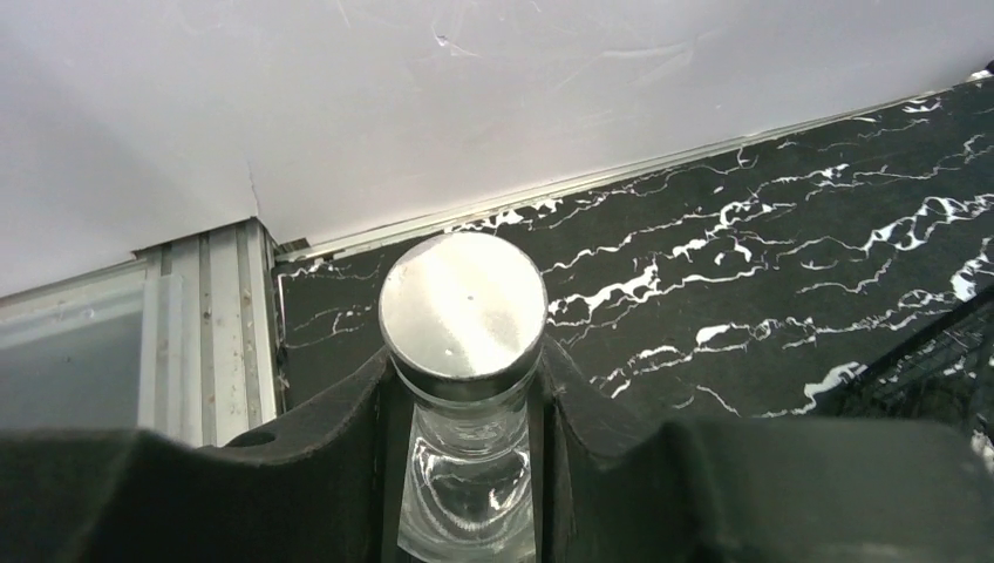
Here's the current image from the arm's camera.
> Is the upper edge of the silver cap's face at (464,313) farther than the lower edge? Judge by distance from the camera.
yes
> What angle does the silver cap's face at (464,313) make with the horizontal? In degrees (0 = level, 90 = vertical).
6 degrees
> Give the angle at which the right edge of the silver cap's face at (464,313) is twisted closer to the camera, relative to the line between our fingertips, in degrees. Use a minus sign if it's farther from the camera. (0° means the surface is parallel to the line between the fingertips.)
1
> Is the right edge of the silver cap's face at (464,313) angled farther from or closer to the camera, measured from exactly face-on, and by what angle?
4 degrees closer
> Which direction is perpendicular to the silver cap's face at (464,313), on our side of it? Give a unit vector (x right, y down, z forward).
(-0.01, -0.45, -0.89)
